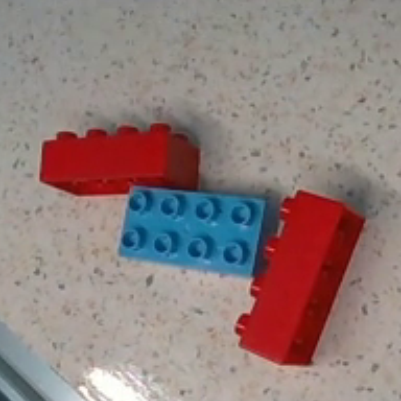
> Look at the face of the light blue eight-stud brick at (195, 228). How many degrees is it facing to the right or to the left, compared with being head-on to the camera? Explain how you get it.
Normal (right, down, forward): [-0.42, -0.17, -0.89]
Result: to the left by 25°
